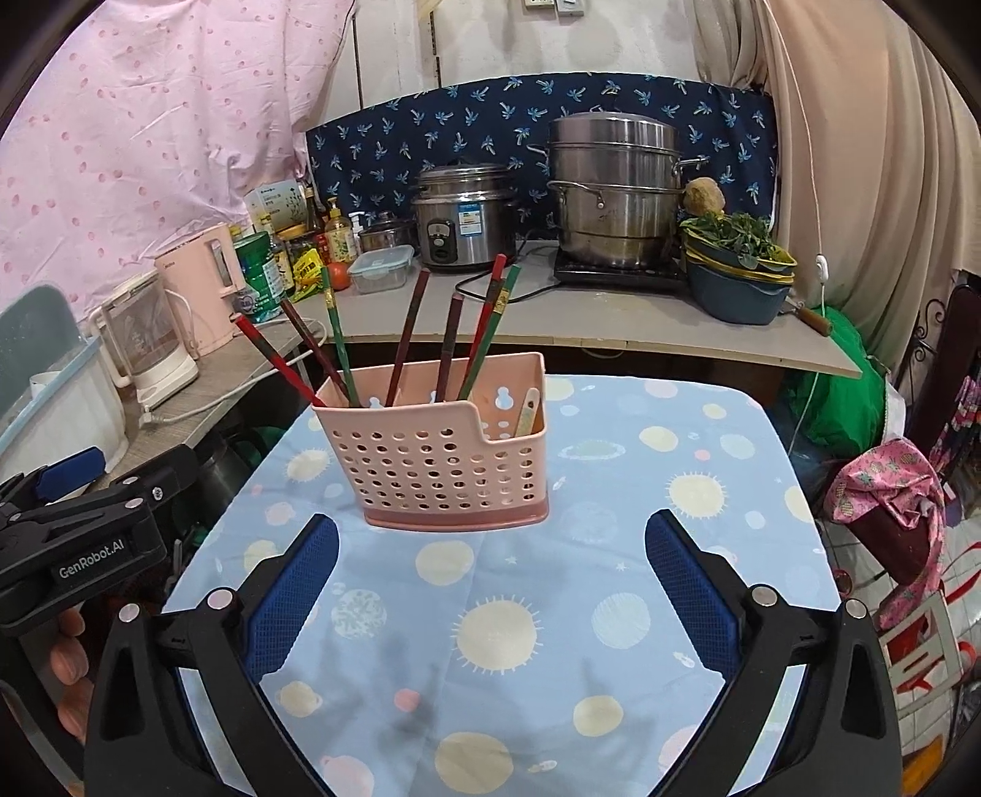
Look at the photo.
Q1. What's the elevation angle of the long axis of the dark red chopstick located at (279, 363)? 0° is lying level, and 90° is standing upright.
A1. 70 deg.

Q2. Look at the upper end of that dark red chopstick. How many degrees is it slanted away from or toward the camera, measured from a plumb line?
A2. 7 deg toward the camera.

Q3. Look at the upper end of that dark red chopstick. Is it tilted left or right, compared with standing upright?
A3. Left.

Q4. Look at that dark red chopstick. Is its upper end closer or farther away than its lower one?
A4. Closer.

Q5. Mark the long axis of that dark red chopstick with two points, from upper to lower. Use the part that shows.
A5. (238, 317) and (322, 409)

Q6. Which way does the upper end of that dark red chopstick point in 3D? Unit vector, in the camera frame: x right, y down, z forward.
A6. (-0.28, -0.59, -0.76)

